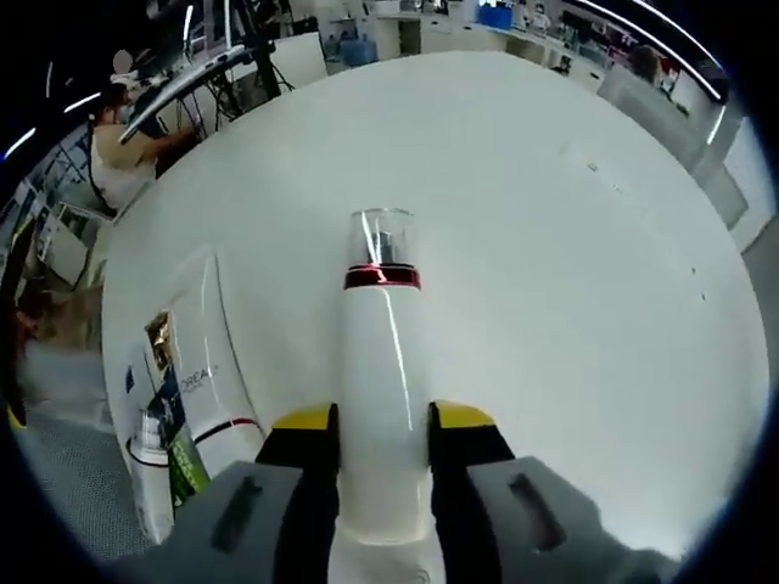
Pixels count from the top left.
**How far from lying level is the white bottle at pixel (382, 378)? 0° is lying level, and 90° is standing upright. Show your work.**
Ends: upper (380, 208); lower (386, 544)
Axis, lower to upper (right, down, forward): x=-0.02, y=-0.88, z=0.47
Up: x=-0.07, y=-0.42, z=-0.90
Result: 3°

